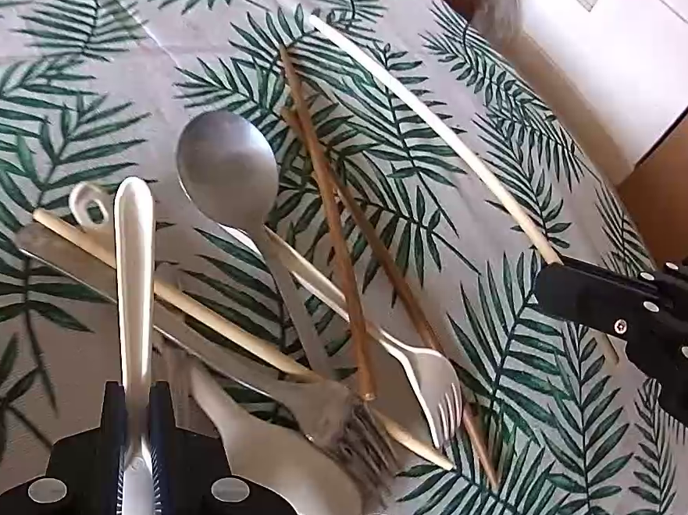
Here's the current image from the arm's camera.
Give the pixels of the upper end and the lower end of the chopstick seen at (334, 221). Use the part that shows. (280, 47) and (369, 400)
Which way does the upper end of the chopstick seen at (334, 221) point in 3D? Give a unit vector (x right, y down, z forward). x=-0.20, y=-0.84, z=0.50
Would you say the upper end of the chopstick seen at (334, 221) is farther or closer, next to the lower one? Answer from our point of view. farther
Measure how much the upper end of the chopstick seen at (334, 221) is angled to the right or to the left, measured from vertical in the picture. 14° to the left
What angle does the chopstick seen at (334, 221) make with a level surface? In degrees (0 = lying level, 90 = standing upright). 4°
